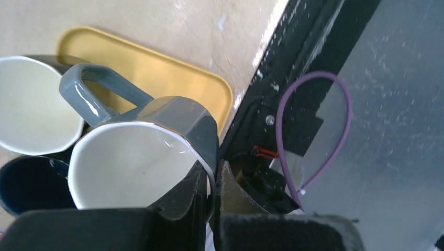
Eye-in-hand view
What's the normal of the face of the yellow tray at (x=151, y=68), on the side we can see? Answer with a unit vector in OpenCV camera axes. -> [0.12, 0.31, -0.94]
